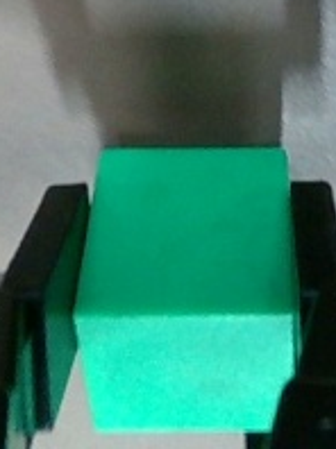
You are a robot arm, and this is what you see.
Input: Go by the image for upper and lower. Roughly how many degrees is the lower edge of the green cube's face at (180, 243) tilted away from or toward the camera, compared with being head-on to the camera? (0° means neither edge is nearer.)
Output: toward the camera by 40°
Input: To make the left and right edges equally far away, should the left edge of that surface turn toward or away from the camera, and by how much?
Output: turn it toward the camera by 2°
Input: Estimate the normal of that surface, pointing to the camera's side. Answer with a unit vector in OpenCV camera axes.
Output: (-0.04, -0.66, -0.75)
